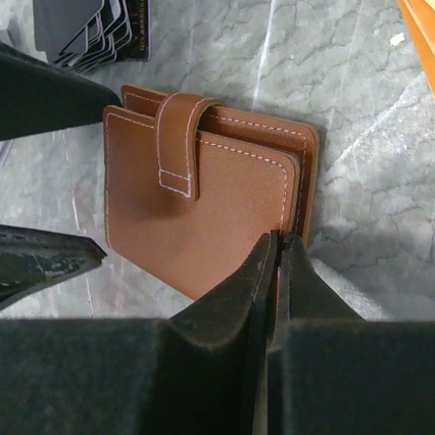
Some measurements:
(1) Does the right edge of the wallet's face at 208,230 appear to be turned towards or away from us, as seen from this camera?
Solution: towards
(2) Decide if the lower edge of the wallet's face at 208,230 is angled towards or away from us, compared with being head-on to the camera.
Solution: away
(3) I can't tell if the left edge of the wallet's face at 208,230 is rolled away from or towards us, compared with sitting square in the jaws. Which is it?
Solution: away
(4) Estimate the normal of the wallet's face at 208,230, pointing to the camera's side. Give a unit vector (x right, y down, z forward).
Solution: [-0.70, 0.25, -0.67]
